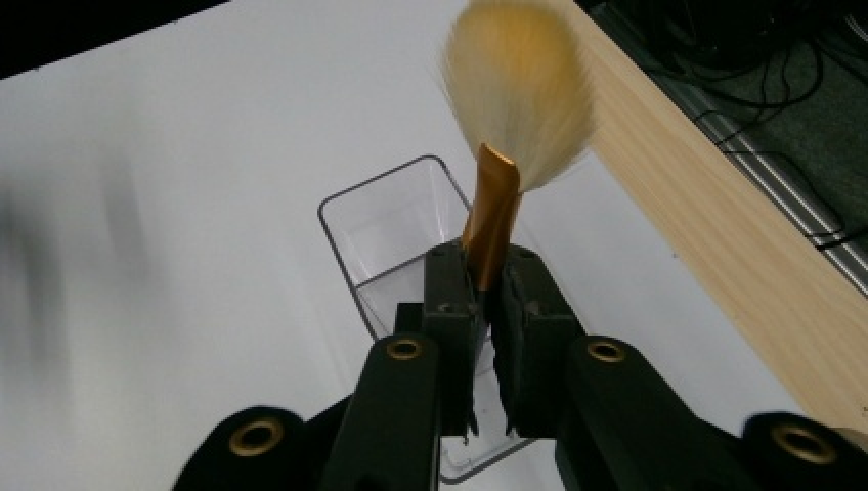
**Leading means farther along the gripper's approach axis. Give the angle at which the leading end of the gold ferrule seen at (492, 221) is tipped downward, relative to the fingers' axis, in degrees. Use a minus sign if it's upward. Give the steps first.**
Ends: lower (479, 291); upper (506, 148)
Axis, upper to lower (right, down, forward): (-0.07, 0.77, 0.64)
Fingers: (0.00, -0.31, 0.95)
Result: 68

